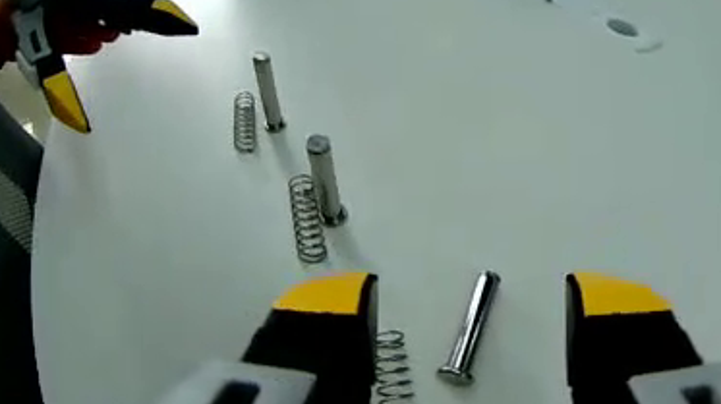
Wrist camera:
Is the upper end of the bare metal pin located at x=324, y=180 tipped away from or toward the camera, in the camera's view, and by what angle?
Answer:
toward the camera by 48°
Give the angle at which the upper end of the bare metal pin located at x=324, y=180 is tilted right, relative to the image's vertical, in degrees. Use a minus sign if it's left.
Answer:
-13
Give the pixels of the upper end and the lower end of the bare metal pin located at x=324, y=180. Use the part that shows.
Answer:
x=315, y=135 and x=335, y=225
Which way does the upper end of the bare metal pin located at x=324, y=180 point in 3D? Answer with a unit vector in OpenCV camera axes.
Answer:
x=-0.09, y=-0.62, z=-0.78
